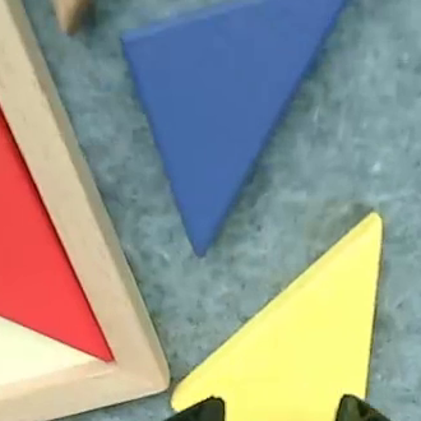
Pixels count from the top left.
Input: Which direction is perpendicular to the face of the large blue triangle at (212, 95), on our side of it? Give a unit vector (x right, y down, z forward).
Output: x=-0.10, y=0.26, z=-0.96
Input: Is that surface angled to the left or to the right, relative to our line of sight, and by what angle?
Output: 5° to the left
